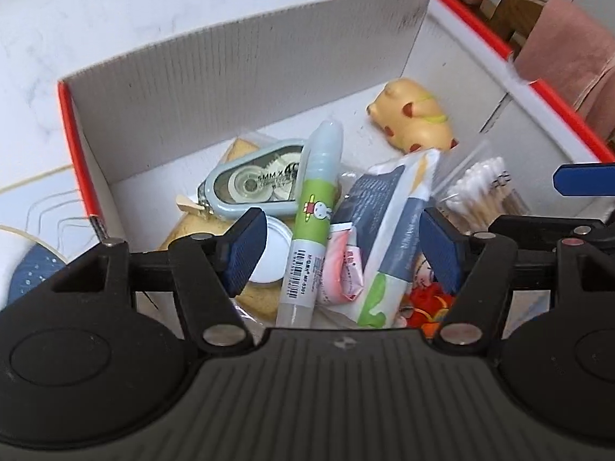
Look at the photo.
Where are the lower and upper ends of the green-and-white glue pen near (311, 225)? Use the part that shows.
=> (294, 329) and (329, 119)
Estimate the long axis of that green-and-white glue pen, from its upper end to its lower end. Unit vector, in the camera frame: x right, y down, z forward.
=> x=-0.16, y=0.93, z=-0.32
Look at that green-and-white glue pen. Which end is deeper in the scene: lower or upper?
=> The upper end
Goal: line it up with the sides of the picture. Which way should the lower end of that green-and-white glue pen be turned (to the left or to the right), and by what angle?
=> Turn it to the right by 9 degrees
